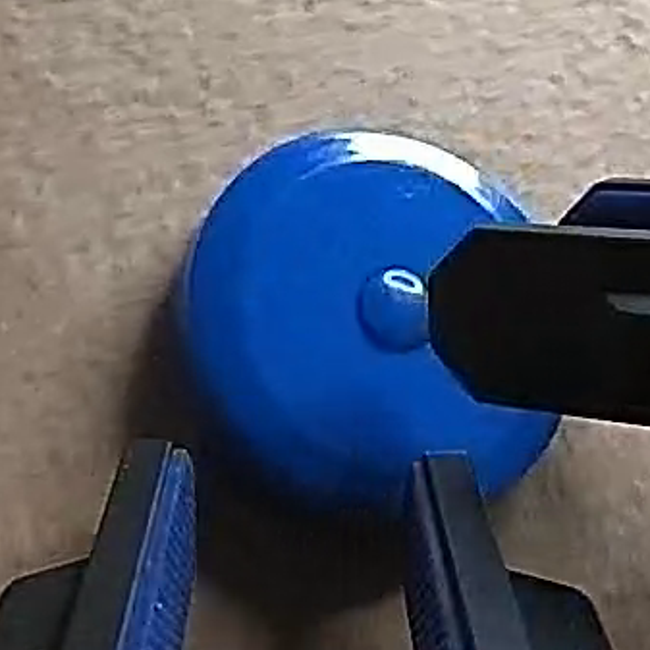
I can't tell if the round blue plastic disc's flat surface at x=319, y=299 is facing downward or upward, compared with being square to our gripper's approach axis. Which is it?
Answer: Up.
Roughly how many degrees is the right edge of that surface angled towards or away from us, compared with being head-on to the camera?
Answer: 12 degrees away.
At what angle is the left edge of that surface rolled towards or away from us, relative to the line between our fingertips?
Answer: 9 degrees towards.
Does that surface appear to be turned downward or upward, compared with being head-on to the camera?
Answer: Up.
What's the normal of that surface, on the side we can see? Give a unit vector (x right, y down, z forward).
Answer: x=0.20, y=-0.28, z=-0.94
